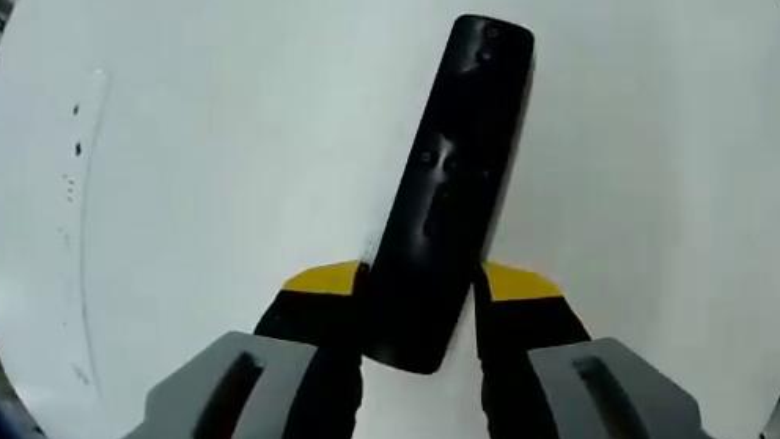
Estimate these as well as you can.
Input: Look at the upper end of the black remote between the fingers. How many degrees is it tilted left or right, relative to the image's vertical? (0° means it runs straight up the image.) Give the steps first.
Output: Ends: upper (499, 20); lower (391, 366)
Result: 17° right
